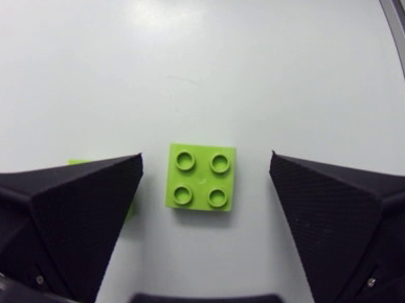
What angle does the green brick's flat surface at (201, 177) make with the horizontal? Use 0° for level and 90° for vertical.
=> 1°
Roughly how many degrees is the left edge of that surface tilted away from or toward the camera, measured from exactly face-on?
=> 0°
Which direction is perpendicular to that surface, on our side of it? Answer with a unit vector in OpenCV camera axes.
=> [0.00, -0.03, -1.00]
